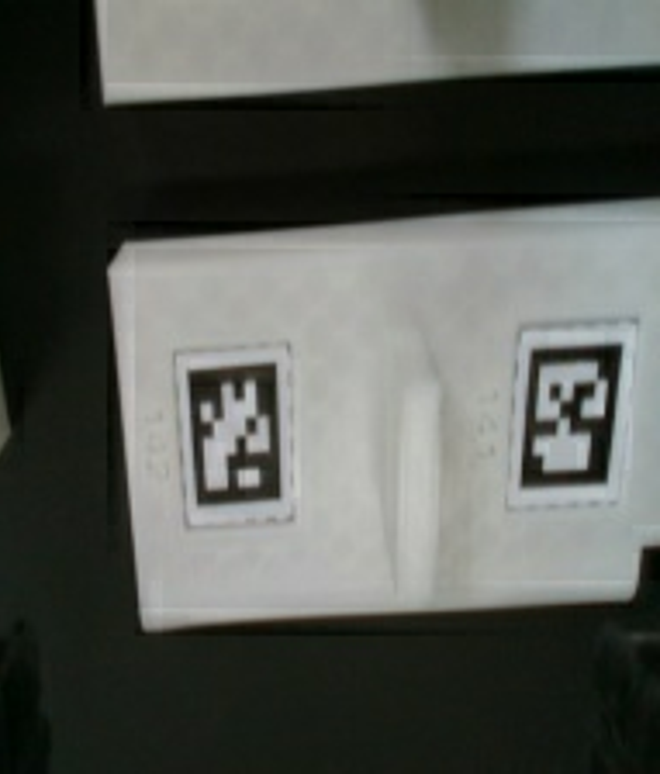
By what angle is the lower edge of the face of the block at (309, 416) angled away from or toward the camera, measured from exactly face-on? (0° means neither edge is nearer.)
23° away
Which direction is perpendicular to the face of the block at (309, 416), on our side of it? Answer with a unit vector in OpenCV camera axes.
[0.08, 0.37, -0.93]
